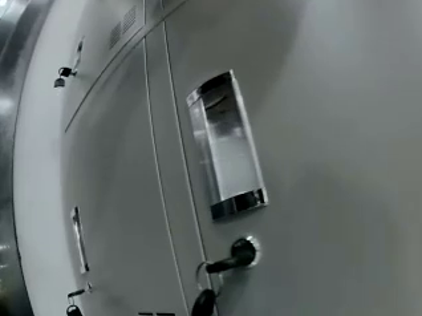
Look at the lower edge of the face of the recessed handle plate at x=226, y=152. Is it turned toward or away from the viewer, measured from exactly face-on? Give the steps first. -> Normal (right, down, forward): (-0.59, -0.28, -0.76)
Result: Toward.
